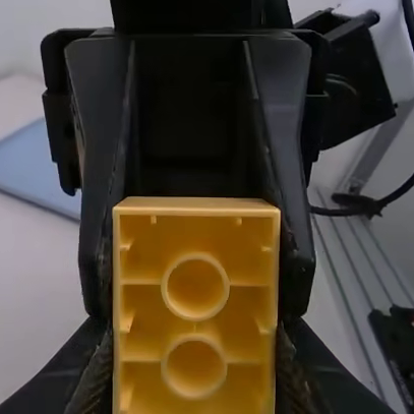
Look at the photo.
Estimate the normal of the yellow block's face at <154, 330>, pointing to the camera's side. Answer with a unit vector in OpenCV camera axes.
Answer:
(0.04, 0.11, -0.99)
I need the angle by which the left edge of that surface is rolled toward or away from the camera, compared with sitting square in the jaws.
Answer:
0°
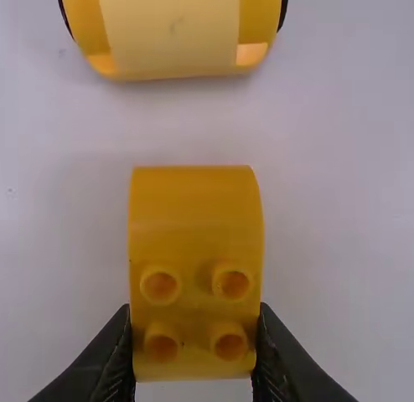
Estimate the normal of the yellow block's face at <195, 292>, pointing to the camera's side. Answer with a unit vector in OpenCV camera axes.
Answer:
(0.09, 0.18, -0.98)
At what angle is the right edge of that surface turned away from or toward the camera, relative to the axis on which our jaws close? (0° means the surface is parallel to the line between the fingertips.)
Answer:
2° away
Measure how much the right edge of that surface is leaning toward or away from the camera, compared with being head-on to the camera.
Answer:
3° away
